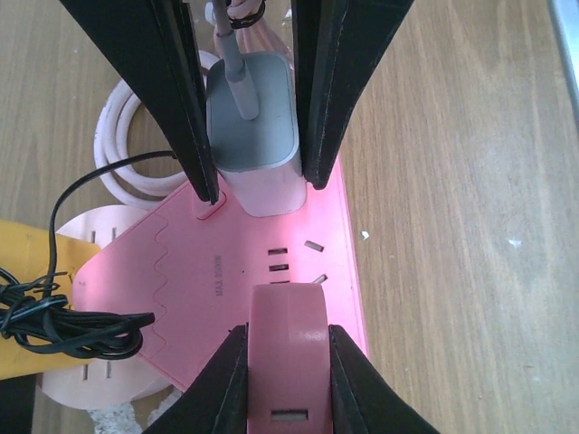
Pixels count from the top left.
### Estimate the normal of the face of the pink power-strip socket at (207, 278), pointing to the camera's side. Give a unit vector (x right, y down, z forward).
x=-0.14, y=-0.27, z=-0.95

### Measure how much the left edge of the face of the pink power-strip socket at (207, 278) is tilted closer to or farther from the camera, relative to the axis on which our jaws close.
farther from the camera by 8 degrees

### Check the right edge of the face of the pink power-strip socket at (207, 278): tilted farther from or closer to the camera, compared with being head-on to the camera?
closer to the camera

